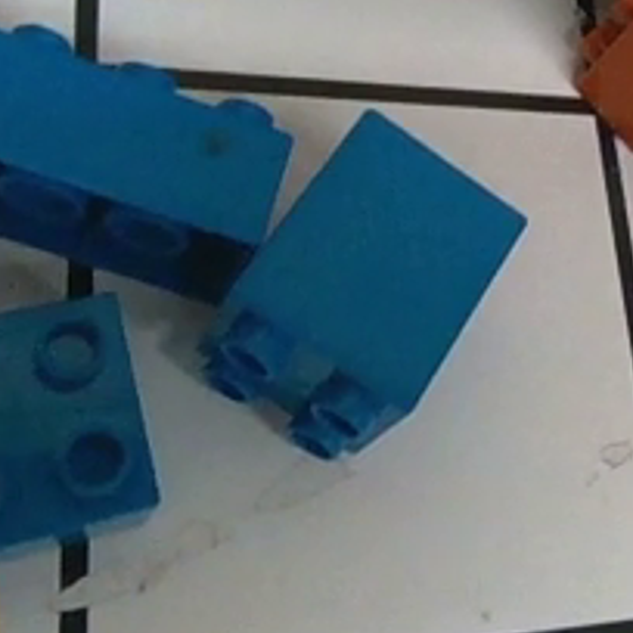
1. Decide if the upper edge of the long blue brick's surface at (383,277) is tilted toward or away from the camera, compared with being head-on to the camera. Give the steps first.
Normal (right, down, forward): (0.24, -0.29, -0.93)
Result: away from the camera
